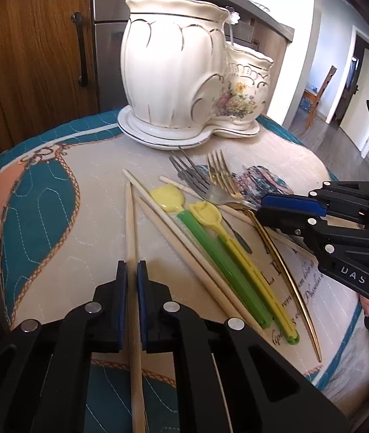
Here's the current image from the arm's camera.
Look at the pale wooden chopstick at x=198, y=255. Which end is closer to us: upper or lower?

the lower end

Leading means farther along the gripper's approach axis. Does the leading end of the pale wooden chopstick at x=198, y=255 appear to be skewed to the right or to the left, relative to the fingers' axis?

to the left

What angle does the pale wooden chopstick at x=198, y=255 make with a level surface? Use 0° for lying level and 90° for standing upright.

2°

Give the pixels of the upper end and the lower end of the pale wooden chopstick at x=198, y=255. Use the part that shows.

x=122, y=170 and x=267, y=342

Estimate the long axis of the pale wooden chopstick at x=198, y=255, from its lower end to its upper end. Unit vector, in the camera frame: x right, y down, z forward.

x=-0.65, y=-0.69, z=0.34

